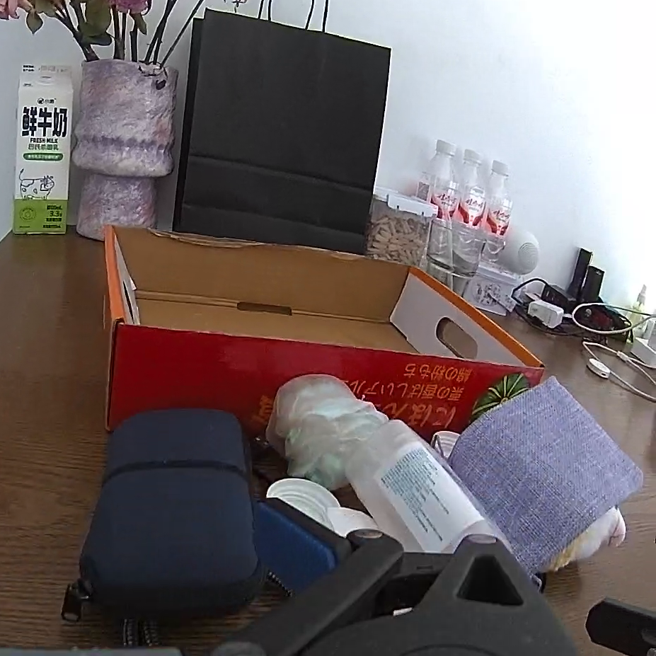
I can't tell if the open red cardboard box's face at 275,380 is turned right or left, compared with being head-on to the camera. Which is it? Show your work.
Normal (right, down, forward): (0.34, 0.48, -0.81)
Result: Right.

